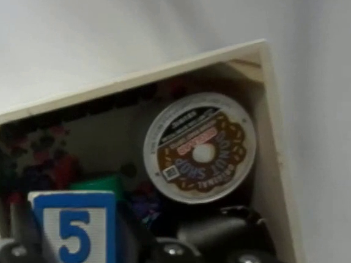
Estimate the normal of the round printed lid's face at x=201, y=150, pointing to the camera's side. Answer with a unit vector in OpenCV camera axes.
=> [0.34, 0.11, -0.93]
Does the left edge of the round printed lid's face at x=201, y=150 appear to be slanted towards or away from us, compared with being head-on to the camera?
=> Towards.
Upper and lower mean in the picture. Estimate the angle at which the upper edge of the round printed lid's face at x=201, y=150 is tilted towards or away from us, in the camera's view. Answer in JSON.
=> {"direction": "towards", "degrees": 9}
